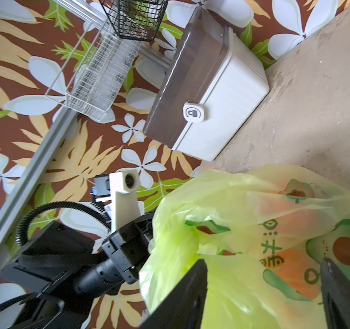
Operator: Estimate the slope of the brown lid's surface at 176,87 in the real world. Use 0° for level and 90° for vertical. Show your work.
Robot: Normal (right, down, forward): [-0.22, 0.72, -0.66]
Up: [-0.91, -0.36, -0.18]
Result: 87°
